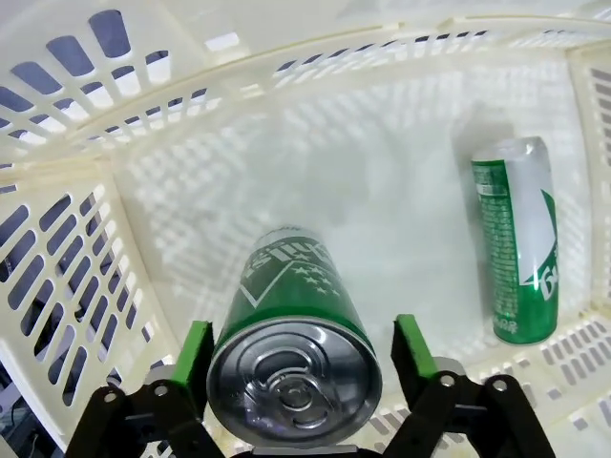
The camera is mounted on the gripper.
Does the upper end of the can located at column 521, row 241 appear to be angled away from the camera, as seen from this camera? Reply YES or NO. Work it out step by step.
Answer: Ends: upper column 503, row 140; lower column 528, row 343
Axis, lower to upper (right, down, forward): x=-0.30, y=-0.93, z=-0.19
Result: NO
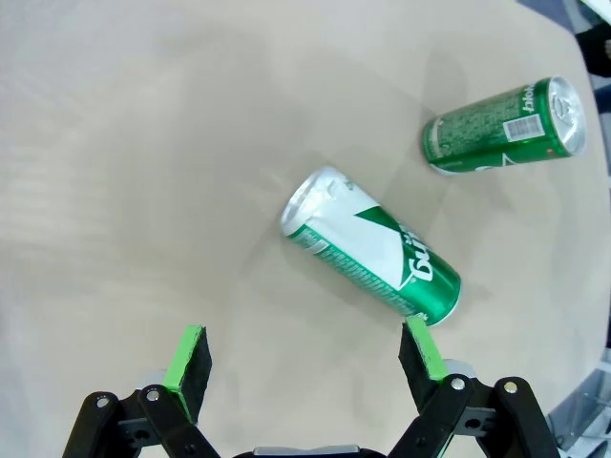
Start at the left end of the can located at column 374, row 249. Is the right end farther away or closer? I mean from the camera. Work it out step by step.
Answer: Ends: right column 453, row 309; left column 295, row 191
Axis, left to right (right, down, forward): x=0.79, y=0.56, z=0.23
Result: Farther away.
